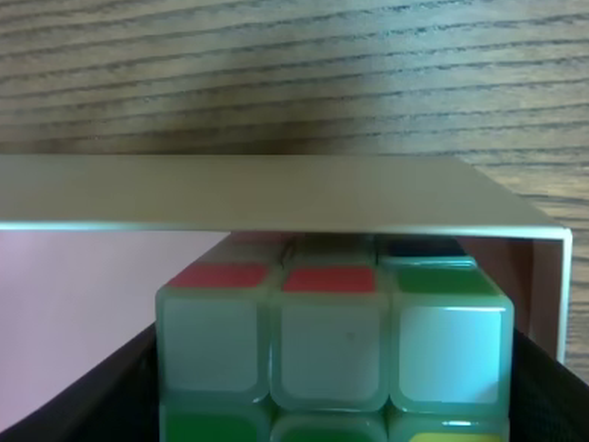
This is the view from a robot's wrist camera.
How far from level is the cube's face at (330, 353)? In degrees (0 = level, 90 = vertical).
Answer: 6 degrees.
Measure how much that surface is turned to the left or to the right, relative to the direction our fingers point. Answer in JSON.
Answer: {"direction": "left", "degrees": 3}
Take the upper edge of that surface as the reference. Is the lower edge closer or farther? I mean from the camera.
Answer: Farther.
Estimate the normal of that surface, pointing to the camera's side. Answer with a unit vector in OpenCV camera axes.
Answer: [-0.12, 0.16, -0.98]
